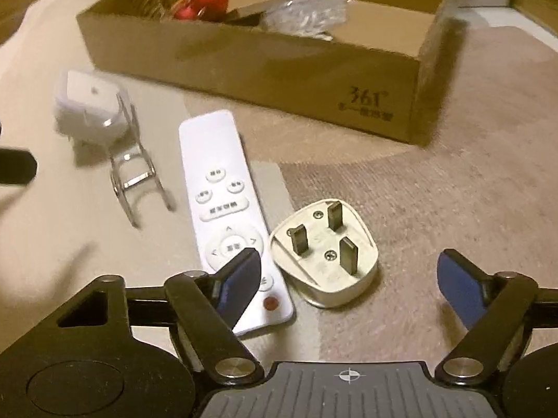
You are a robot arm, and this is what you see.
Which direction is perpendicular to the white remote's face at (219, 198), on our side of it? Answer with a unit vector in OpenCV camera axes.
x=-0.12, y=-0.51, z=-0.85

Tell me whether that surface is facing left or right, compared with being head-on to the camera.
left

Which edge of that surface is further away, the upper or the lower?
the upper edge

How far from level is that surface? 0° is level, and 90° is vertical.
6 deg

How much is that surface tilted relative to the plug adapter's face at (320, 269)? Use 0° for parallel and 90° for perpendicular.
7 deg

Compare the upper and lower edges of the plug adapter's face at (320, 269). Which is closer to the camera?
the lower edge

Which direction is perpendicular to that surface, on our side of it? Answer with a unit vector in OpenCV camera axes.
x=-0.15, y=-0.61, z=-0.78

